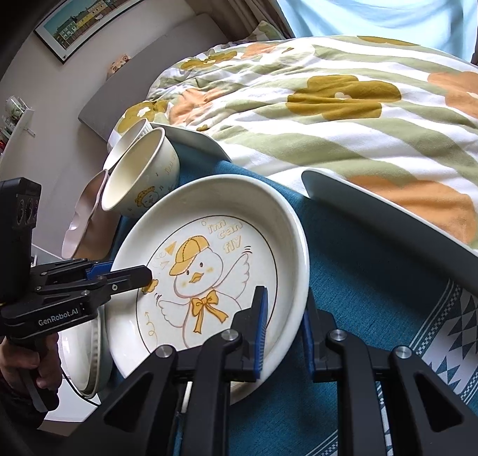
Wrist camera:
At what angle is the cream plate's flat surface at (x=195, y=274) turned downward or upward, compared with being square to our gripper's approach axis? 42° up
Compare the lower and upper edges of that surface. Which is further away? Upper
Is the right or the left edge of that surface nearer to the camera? Right
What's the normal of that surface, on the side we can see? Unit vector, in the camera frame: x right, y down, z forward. (-0.42, -0.49, -0.76)
